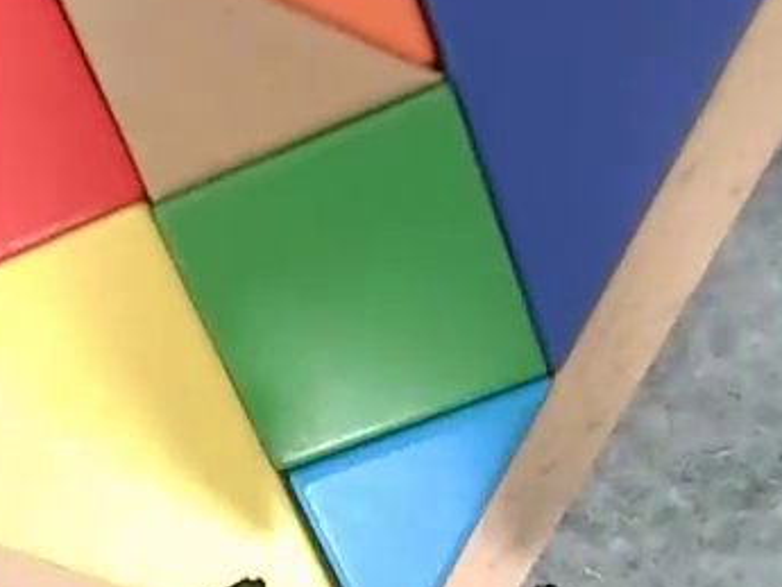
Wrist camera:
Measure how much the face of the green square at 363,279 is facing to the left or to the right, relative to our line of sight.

0 deg

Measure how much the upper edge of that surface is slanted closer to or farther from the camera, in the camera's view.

16 deg closer

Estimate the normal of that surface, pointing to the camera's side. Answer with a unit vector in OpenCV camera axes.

(0.03, 0.28, -0.96)

